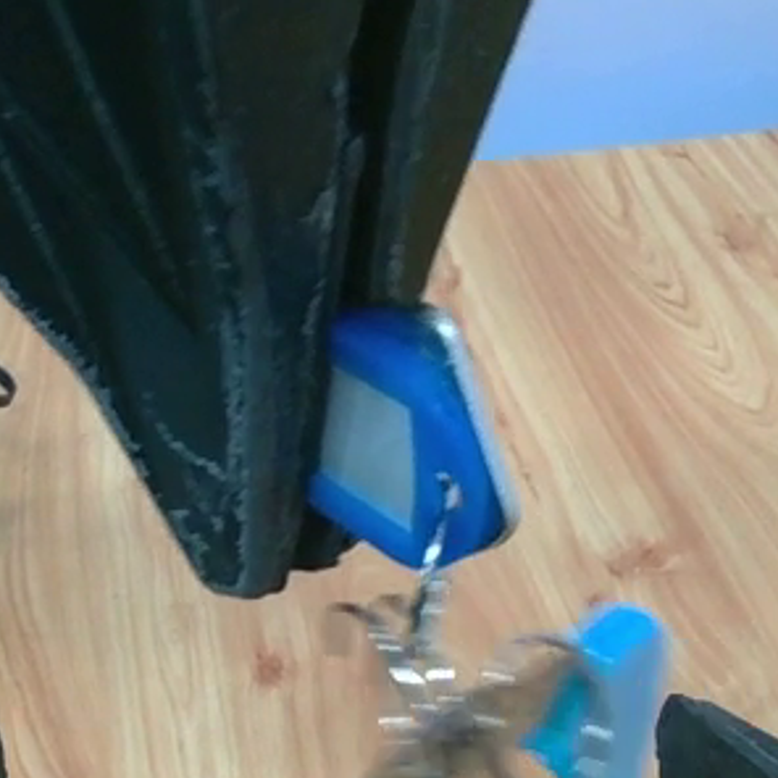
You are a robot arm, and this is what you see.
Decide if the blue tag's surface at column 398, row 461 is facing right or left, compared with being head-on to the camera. left
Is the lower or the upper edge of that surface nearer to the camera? upper
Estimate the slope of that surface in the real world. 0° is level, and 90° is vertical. 84 deg
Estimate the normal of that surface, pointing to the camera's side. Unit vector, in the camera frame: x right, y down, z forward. (-0.69, 0.38, -0.62)
